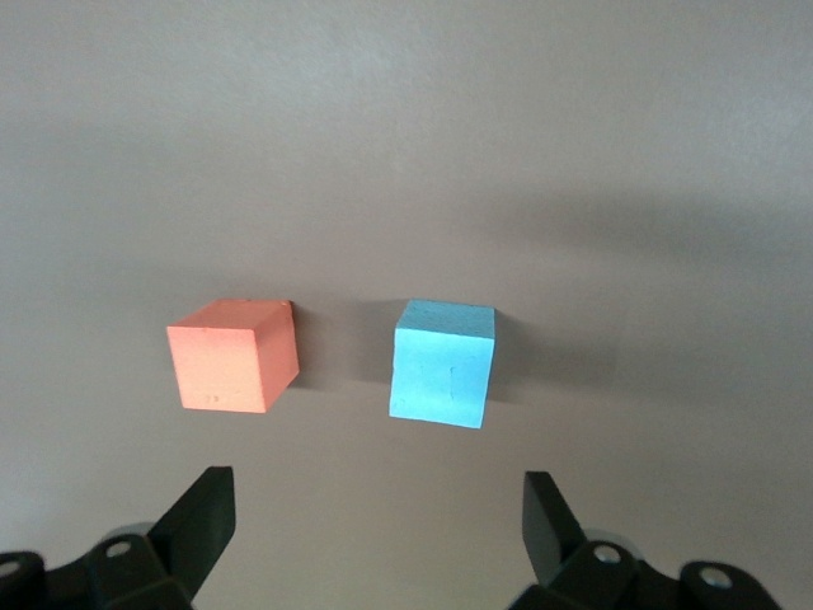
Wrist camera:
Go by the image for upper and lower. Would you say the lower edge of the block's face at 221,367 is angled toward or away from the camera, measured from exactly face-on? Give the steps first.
Normal (right, down, forward): x=-0.14, y=0.32, z=-0.94
Result: Away.
